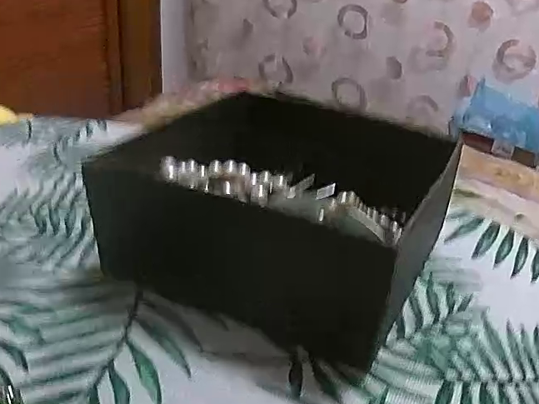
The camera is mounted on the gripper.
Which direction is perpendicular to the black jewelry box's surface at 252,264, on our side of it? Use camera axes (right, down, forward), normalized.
x=-0.46, y=0.40, z=-0.79
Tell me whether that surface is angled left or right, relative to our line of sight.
Left
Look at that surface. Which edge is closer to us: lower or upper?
The upper edge
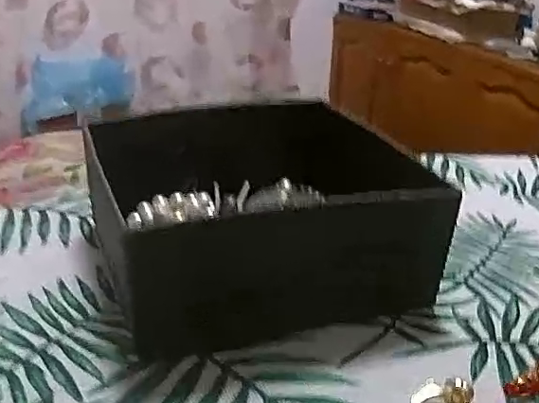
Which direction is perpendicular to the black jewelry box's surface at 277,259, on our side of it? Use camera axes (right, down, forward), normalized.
x=0.36, y=0.42, z=-0.83
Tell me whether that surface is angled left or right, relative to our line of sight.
Right
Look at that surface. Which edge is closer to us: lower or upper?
The upper edge
